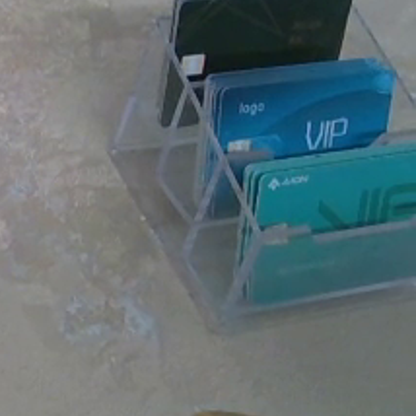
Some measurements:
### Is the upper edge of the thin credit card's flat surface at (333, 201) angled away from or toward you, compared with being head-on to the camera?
Toward.

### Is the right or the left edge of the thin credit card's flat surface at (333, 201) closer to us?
Left.

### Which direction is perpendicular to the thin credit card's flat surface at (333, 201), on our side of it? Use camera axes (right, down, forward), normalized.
(0.66, 0.18, -0.73)

